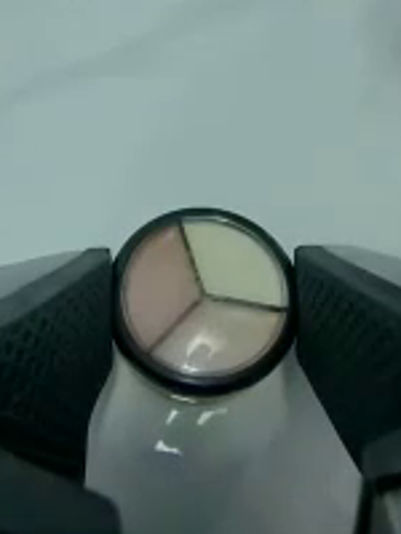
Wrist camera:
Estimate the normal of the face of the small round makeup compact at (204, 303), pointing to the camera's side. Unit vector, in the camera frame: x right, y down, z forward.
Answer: [0.08, -0.34, -0.94]
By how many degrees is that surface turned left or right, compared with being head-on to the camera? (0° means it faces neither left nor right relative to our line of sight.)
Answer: right by 5 degrees
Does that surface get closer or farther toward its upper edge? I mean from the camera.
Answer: farther
